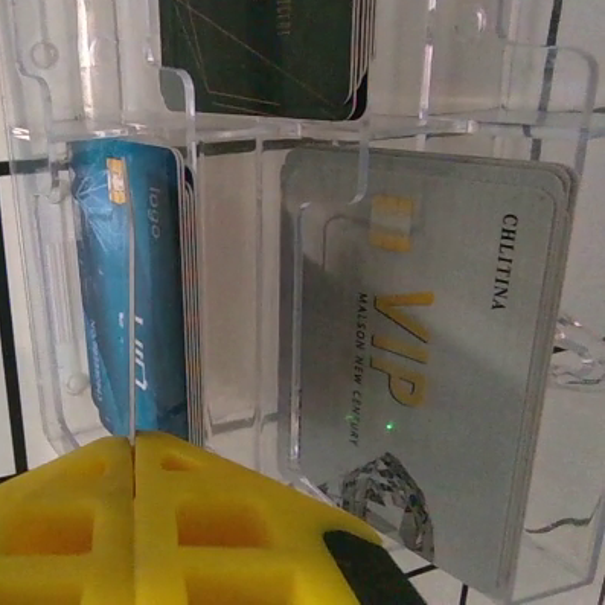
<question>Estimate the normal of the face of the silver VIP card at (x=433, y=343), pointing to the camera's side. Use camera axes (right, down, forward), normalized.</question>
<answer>(-0.54, 0.32, -0.78)</answer>
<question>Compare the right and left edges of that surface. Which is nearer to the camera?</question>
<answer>right</answer>
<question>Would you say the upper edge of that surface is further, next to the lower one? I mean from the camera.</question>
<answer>no</answer>
